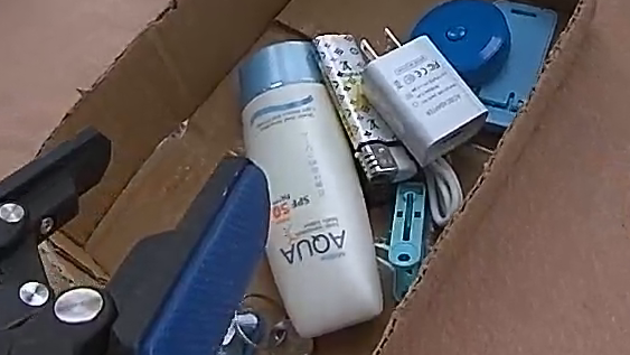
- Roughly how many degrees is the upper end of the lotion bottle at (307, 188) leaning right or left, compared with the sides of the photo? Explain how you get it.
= Ends: upper (278, 43); lower (342, 331)
Result: left by 13 degrees
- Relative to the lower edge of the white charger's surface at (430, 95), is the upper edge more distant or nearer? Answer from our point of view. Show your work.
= Normal (right, down, forward): x=-0.01, y=-0.40, z=-0.92
Result: more distant
